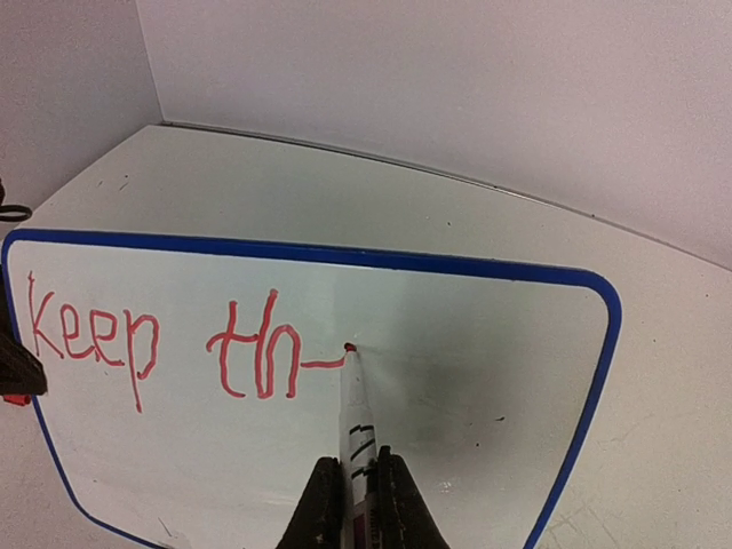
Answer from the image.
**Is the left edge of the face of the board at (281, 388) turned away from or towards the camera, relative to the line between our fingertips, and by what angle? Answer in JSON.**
{"direction": "away", "degrees": 7}

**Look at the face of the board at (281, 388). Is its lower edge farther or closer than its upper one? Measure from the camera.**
farther

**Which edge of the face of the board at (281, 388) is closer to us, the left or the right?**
the right edge

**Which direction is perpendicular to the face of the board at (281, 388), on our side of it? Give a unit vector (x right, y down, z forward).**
(-0.10, 0.26, -0.96)

